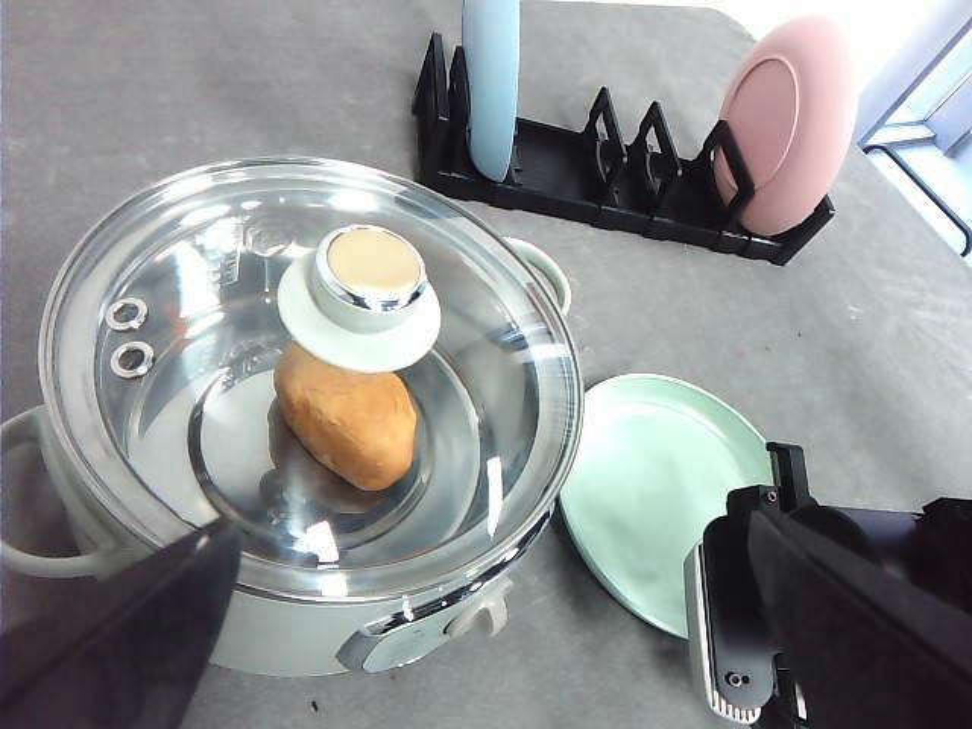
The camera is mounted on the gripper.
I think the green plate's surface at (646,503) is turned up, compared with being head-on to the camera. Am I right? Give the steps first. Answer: Normal (right, down, forward): (0.31, -0.57, -0.76)
Result: yes
